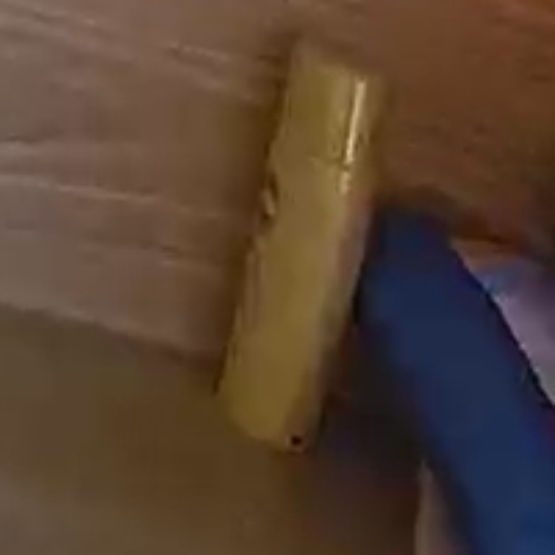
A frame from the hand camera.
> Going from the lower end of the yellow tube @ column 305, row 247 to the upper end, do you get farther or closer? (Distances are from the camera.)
closer
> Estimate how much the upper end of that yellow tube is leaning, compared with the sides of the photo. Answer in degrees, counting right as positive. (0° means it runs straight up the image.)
12
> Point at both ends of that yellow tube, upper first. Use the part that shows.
column 343, row 51 and column 257, row 442
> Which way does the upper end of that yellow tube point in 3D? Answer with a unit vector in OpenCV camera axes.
[0.27, -0.92, -0.30]
